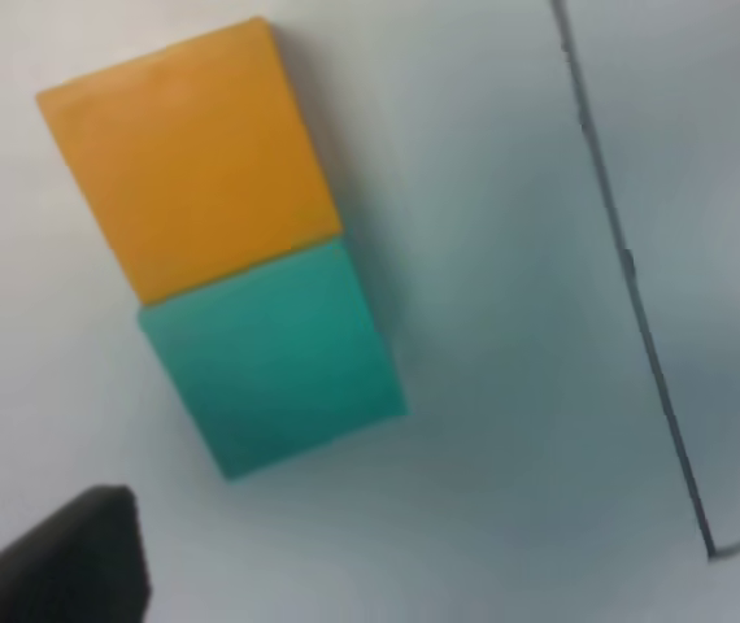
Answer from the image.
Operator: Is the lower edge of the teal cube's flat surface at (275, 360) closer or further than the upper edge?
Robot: further
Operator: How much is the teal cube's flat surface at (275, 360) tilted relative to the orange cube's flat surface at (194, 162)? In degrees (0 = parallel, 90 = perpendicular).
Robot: 7 degrees
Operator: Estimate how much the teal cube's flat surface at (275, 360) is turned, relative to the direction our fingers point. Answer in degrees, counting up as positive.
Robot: -1
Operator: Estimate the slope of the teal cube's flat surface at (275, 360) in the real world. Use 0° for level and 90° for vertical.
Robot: 8 degrees
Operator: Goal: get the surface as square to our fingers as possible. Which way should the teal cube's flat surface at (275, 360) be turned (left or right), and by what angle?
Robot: turn it left by 9 degrees
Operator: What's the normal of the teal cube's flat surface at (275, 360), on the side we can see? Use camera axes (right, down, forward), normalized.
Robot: (0.13, 0.40, -0.91)
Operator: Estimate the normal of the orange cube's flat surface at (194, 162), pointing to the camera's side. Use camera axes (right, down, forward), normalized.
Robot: (0.09, 0.28, -0.95)
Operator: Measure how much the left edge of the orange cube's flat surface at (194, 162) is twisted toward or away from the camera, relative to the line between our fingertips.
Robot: toward by 7 degrees
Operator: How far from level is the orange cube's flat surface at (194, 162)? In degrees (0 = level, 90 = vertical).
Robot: 2 degrees
